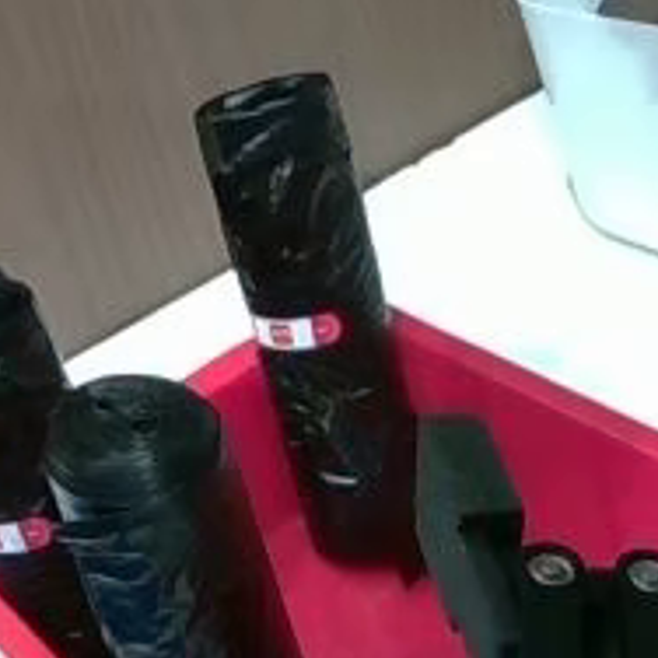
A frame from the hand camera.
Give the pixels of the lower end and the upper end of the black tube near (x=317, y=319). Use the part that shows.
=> (x=372, y=576) and (x=265, y=81)
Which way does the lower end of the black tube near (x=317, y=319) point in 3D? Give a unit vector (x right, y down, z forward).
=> (0.18, 0.88, 0.44)
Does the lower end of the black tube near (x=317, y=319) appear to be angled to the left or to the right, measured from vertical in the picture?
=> Right
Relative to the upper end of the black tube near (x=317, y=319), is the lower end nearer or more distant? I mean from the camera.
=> More distant
